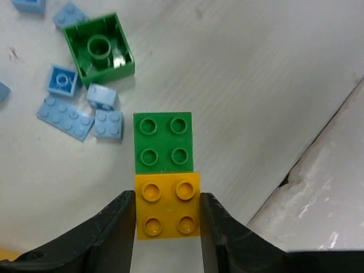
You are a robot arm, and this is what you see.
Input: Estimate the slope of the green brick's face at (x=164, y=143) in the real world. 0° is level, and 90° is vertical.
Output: 2°
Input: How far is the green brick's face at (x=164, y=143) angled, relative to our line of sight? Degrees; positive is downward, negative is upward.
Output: -8
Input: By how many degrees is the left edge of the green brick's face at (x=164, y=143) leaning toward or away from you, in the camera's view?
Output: Toward by 2°
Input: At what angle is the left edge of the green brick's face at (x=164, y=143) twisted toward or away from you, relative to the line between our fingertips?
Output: Toward by 6°
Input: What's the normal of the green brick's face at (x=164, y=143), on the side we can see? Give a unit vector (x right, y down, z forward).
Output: x=0.09, y=-0.16, z=-0.98
